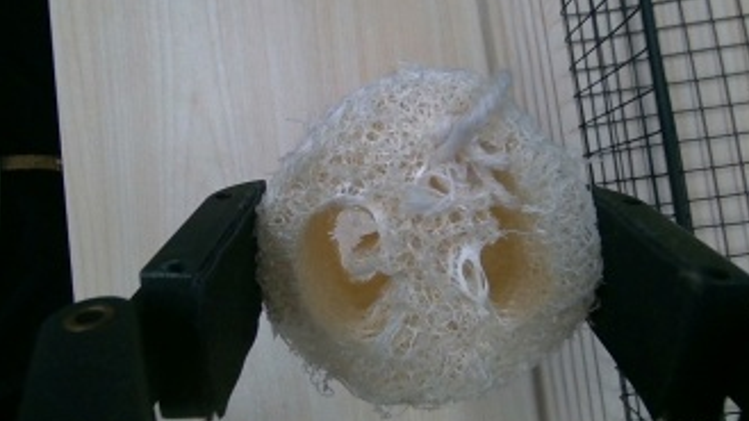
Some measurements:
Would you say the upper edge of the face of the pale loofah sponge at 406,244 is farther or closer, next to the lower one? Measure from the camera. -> Closer.
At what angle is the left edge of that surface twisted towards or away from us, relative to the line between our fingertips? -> 6 deg away.
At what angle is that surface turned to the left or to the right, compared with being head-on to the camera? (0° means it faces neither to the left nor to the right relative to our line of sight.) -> 2 deg left.
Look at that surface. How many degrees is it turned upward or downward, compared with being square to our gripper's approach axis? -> 8 deg up.
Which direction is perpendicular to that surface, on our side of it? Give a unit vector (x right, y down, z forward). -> [-0.10, 0.24, -0.97]
